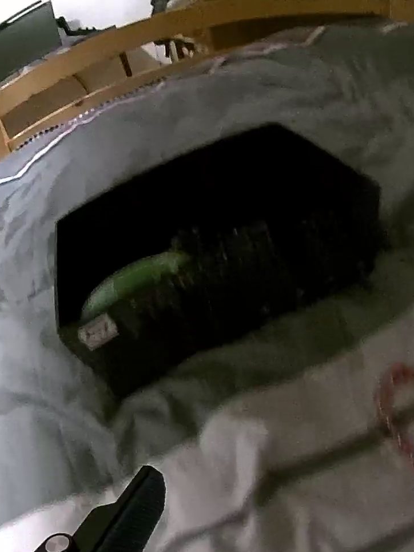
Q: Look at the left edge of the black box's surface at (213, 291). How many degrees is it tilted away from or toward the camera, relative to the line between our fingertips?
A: 28° toward the camera
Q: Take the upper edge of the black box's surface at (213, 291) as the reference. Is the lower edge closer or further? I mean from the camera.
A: Further
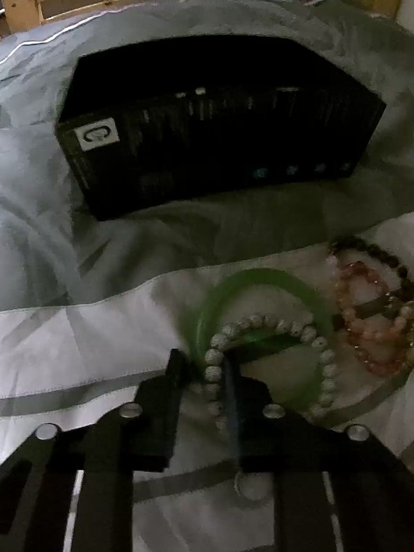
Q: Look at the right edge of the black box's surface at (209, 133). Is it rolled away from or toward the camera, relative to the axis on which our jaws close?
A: Away from the camera
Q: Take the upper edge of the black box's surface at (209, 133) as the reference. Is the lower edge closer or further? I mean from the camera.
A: Further
